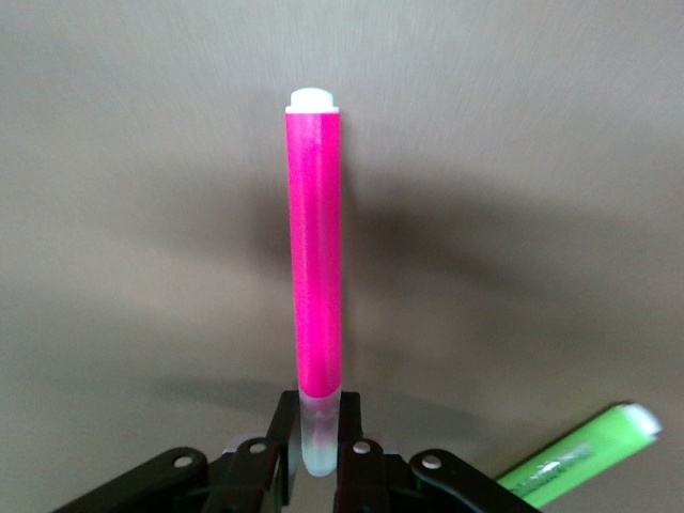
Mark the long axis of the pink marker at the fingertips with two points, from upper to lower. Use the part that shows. (313,88) and (322,476)
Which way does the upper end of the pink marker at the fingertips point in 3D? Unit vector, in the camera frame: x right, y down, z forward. [0.00, -0.94, -0.34]
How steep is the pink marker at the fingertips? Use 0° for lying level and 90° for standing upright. 1°
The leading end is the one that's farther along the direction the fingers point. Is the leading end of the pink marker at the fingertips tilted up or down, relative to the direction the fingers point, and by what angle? Down by 74°
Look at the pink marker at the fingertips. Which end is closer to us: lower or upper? Upper
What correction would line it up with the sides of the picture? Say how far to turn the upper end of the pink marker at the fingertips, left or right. Turn it right by 1°
